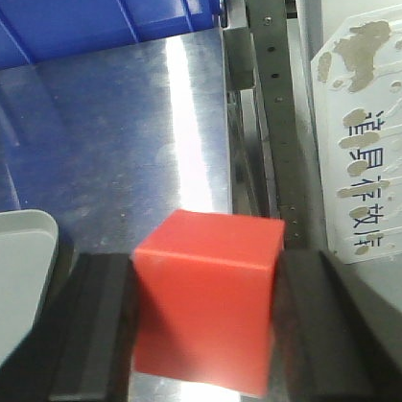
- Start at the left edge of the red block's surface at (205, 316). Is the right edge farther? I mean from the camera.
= nope
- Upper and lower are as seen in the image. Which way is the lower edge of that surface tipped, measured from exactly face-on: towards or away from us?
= away
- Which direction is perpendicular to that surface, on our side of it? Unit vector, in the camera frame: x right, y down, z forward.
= [-0.21, 0.42, -0.88]
